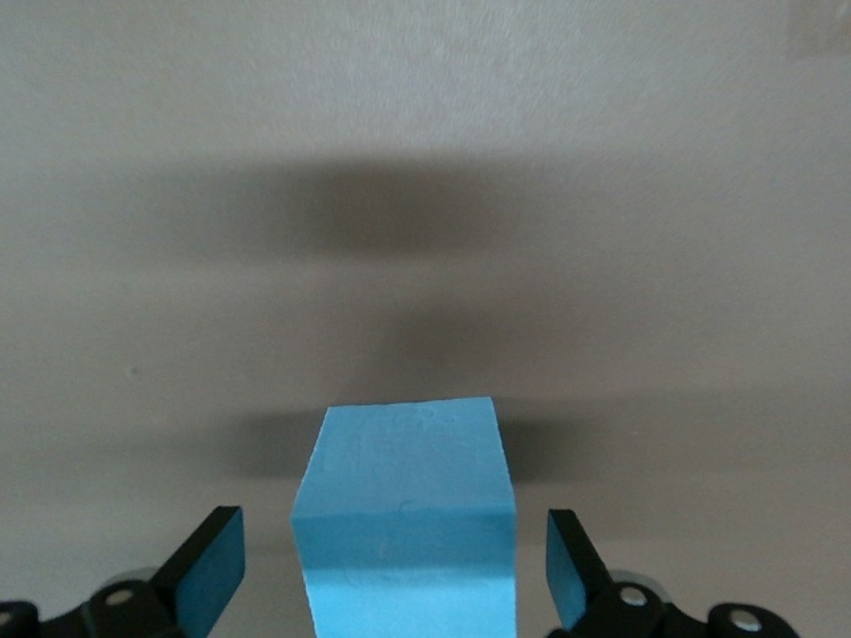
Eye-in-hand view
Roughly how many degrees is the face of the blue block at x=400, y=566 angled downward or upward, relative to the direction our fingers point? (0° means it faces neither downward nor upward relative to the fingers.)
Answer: 13° down
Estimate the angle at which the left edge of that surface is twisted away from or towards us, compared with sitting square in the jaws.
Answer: 0°
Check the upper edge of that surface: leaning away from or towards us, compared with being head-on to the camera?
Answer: towards
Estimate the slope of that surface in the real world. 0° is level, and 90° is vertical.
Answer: 5°
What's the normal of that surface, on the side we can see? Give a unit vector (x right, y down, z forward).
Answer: [0.00, 0.30, -0.95]
